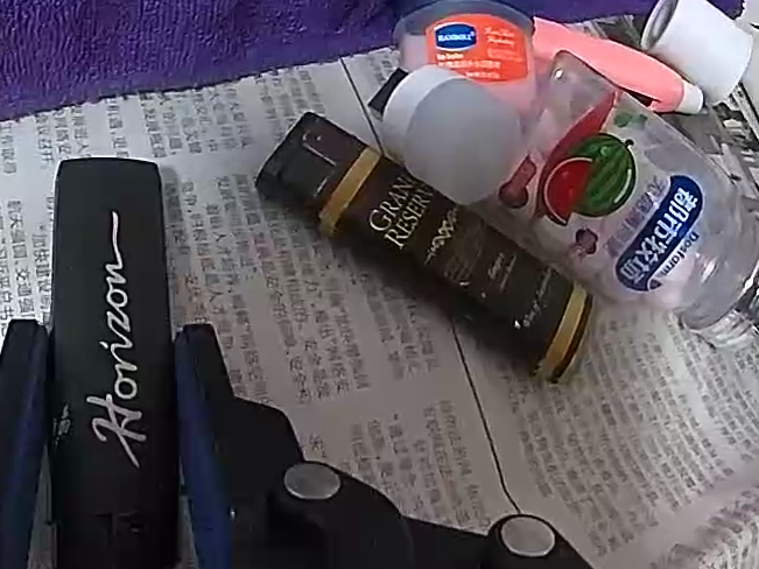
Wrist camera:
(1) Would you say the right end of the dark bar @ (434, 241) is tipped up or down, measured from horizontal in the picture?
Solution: down
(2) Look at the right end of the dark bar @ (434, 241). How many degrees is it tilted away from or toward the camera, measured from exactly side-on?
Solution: away from the camera by 6 degrees
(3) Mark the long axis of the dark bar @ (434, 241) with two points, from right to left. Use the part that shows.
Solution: (585, 344) and (277, 142)
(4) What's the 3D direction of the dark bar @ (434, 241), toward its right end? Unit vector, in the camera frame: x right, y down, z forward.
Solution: (0.84, 0.54, 0.06)
